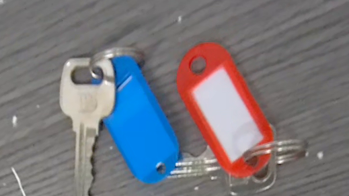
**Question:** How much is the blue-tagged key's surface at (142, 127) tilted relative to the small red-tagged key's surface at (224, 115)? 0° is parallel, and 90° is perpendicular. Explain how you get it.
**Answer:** Normal (right, down, forward): [-0.26, -0.21, -0.94]
Other normal: [-0.19, -0.29, -0.94]
Result: 6°

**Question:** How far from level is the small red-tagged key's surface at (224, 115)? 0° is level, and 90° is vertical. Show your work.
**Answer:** Normal (right, down, forward): [-0.19, -0.29, -0.94]
Up: [-0.19, -0.24, -0.95]
Result: 3°

